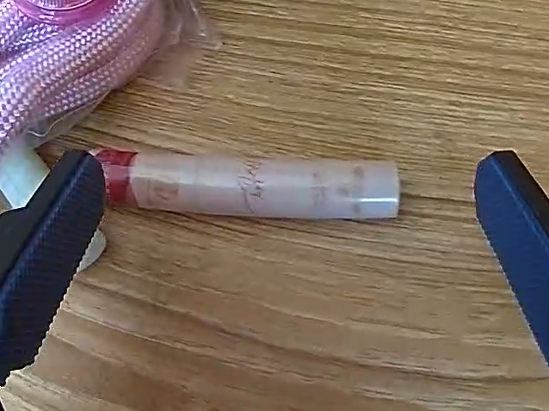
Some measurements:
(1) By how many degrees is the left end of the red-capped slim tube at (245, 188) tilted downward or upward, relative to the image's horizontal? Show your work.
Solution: Ends: left (91, 175); right (400, 192)
Result: Upward by 3 degrees
